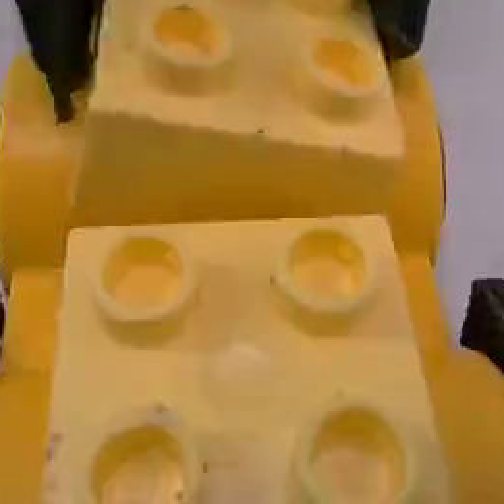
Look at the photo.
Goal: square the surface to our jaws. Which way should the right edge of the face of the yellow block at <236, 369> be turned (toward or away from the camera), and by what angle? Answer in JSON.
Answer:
{"turn": "toward", "degrees": 5}
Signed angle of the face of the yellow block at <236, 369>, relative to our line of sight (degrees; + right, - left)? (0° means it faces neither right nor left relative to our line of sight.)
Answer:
5
